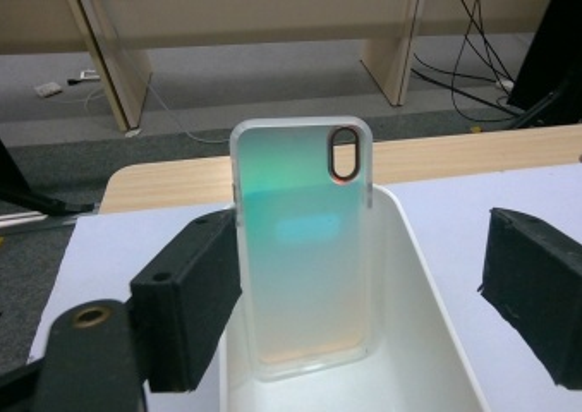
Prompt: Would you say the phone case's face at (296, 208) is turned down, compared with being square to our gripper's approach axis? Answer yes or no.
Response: yes

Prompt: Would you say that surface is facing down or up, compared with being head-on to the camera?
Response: down

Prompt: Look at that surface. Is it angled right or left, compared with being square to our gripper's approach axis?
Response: right

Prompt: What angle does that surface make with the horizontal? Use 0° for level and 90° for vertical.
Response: 72 degrees

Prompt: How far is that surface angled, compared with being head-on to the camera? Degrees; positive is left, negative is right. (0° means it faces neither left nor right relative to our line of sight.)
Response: -9

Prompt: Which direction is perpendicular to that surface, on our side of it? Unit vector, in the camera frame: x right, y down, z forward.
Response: (0.13, 0.43, -0.89)

